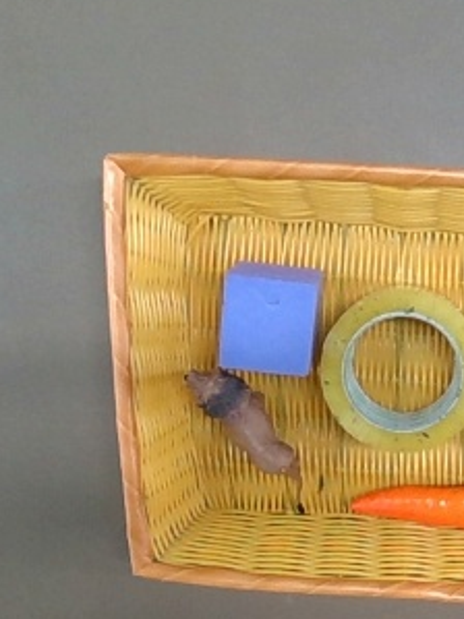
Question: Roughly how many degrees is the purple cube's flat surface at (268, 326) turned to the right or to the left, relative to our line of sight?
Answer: Left by 12°

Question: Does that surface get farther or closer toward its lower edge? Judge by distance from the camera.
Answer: Farther

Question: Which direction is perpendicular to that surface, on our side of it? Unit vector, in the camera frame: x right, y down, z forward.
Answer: (-0.24, 0.19, -0.95)

